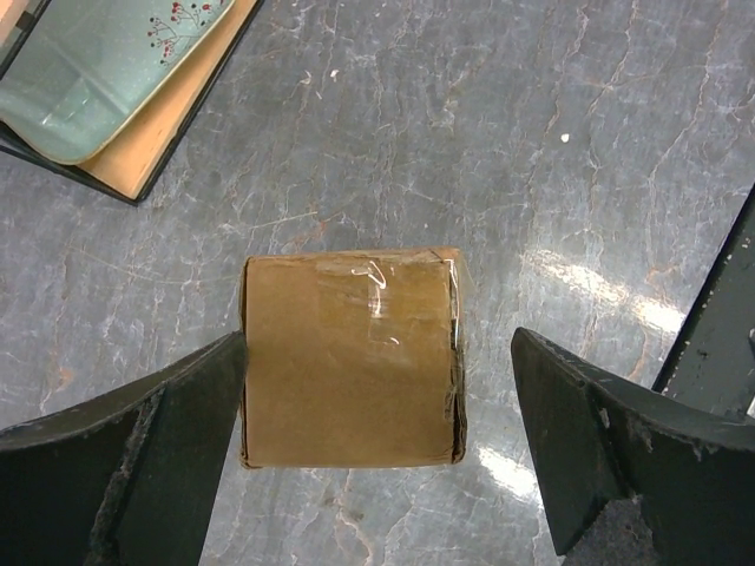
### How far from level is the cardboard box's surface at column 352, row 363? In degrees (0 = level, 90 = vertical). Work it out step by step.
Normal (right, down, forward): x=-0.08, y=-0.05, z=-1.00
Up: x=-0.08, y=-0.07, z=-0.99
Result: 2°

